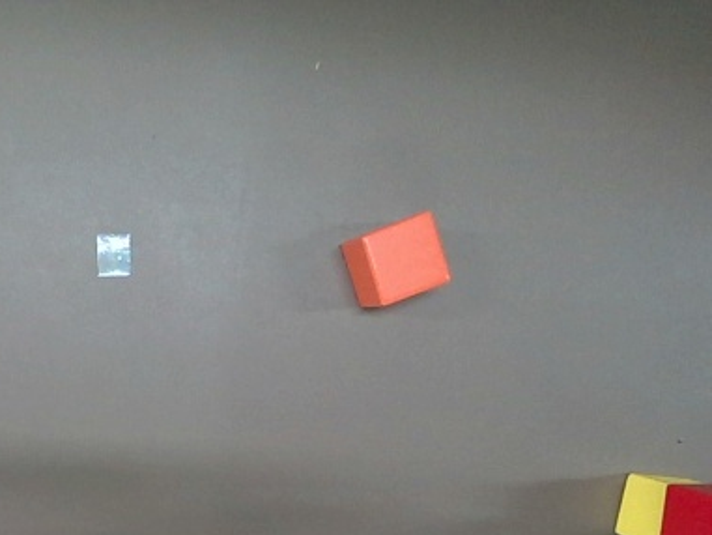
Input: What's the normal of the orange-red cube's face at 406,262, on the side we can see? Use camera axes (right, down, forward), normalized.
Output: (0.29, -0.07, -0.96)
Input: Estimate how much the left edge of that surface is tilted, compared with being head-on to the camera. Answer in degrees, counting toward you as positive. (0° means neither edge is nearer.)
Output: 20
